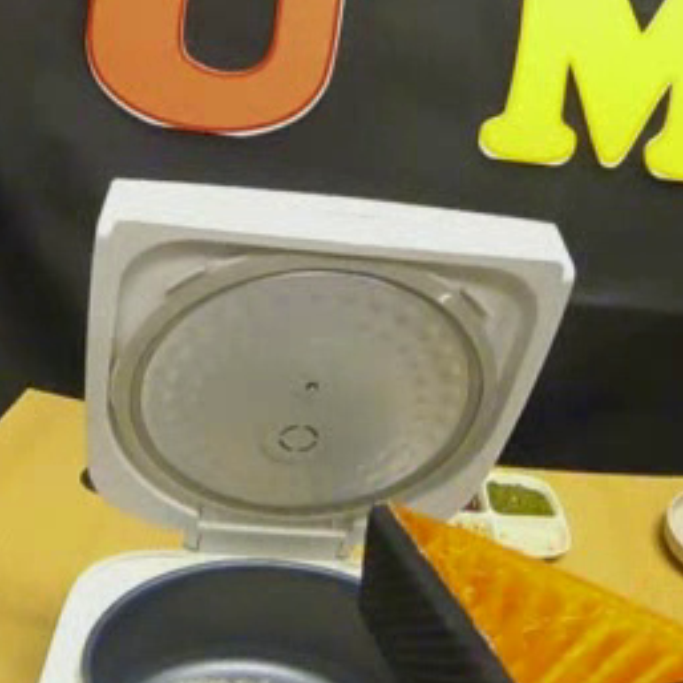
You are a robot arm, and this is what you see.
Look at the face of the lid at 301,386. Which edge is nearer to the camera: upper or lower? the upper edge
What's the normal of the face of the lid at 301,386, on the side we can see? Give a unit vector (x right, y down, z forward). (0.07, 0.59, -0.81)
